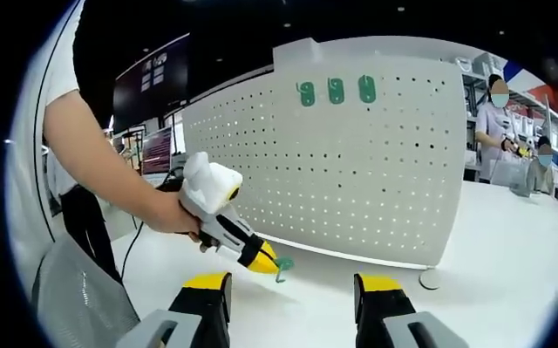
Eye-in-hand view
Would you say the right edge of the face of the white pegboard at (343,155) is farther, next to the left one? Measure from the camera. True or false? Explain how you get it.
Normal (right, down, forward): x=-0.54, y=0.23, z=-0.81
Result: false
